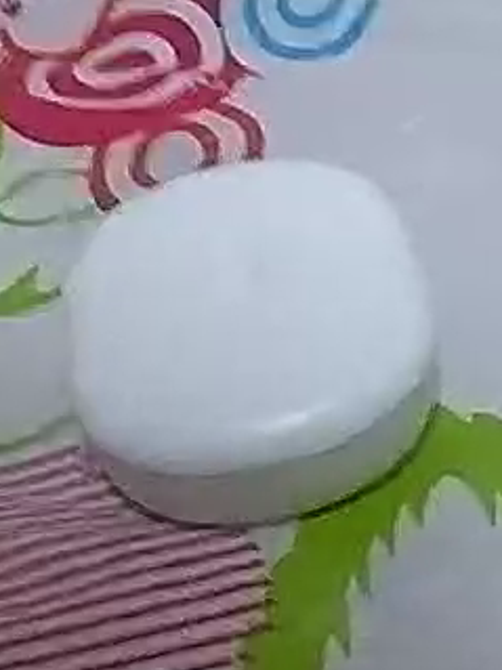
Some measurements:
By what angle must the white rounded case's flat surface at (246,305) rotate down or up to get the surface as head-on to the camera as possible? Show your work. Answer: Normal (right, down, forward): [-0.18, -0.67, -0.72]
Result: turn it down by 44 degrees
